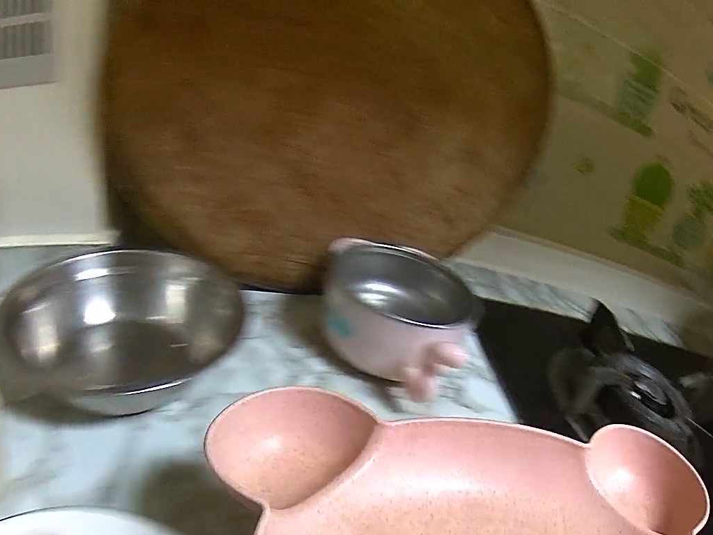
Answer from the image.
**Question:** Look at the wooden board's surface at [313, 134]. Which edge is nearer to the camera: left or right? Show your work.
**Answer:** Normal (right, down, forward): (0.27, 0.53, -0.80)
Result: The left edge.

